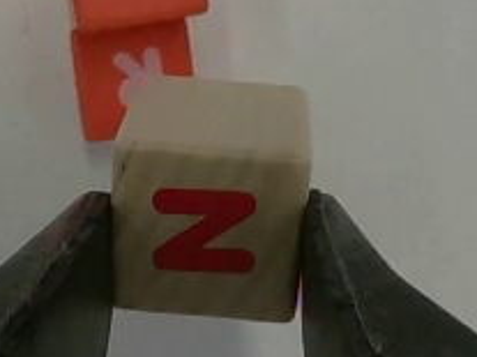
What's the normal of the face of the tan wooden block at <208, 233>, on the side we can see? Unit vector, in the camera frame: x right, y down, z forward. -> x=0.01, y=0.40, z=-0.92
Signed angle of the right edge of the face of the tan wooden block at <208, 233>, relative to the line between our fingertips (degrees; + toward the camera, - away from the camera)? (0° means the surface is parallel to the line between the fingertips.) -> -1
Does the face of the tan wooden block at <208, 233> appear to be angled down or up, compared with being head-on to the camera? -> down
